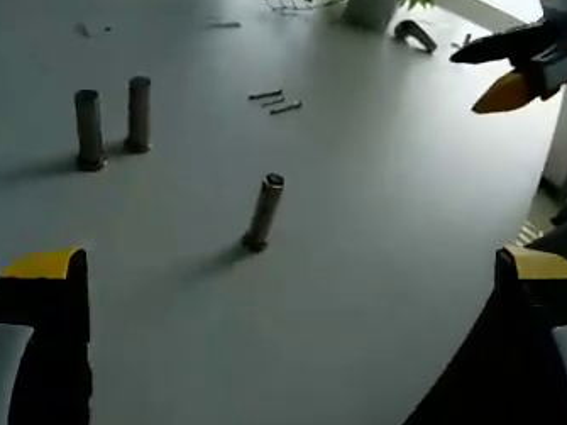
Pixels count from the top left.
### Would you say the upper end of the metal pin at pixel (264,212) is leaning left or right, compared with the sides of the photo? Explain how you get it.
Ends: upper (276,174); lower (251,251)
Result: right

